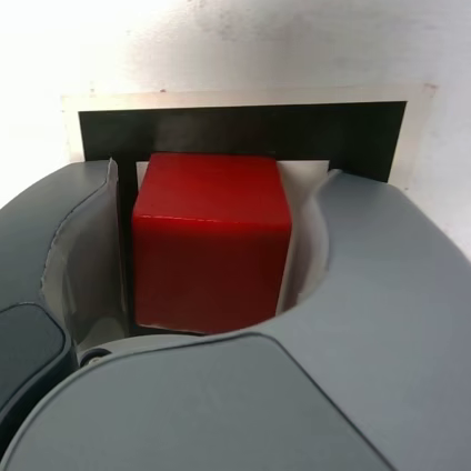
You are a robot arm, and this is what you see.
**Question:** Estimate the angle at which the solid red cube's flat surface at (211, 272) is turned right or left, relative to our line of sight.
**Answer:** left by 3 degrees

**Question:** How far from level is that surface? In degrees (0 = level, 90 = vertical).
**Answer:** 3 degrees

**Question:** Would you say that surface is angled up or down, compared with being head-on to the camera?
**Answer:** down

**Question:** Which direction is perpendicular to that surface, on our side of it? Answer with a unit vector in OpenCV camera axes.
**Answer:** (0.01, 0.52, -0.85)

